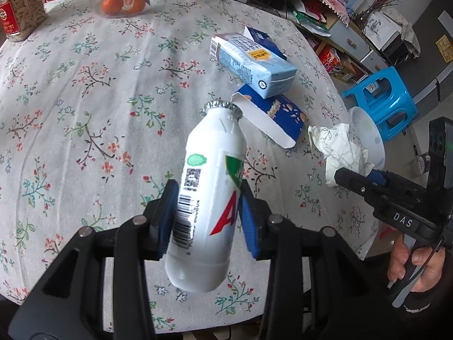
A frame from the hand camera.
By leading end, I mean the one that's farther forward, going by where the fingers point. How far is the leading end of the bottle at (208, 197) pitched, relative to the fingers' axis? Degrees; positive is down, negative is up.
-56
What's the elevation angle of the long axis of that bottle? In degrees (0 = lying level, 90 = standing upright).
8 degrees
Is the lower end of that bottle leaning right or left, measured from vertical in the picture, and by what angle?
10 degrees left
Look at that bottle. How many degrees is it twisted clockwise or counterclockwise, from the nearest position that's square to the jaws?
12 degrees clockwise
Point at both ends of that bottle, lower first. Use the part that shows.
(190, 292) and (223, 100)
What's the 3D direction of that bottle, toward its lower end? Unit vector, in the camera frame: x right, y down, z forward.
x=-0.14, y=0.97, z=-0.18
